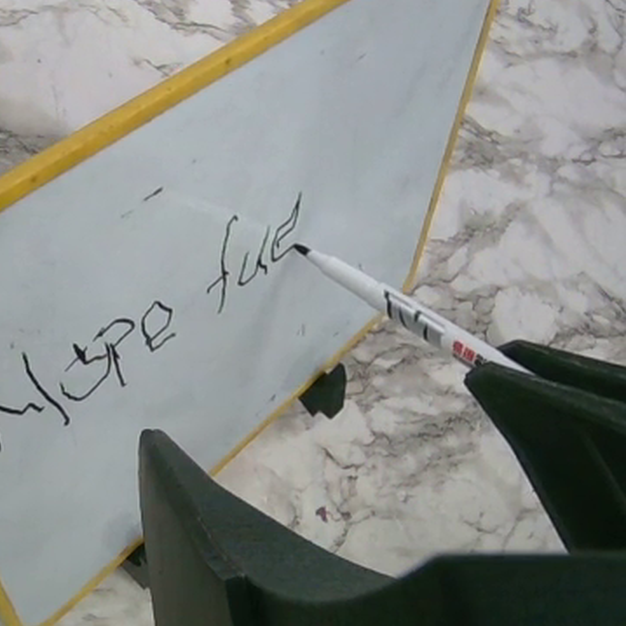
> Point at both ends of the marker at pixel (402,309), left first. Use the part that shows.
(294,245) and (523,381)
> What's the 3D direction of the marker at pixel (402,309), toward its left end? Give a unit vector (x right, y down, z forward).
[-0.80, -0.54, 0.27]
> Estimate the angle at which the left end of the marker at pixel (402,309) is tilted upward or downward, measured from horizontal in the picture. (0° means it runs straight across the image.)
31 degrees up.
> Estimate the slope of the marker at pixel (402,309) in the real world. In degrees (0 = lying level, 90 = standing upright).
34 degrees.
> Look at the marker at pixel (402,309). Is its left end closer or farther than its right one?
Farther.
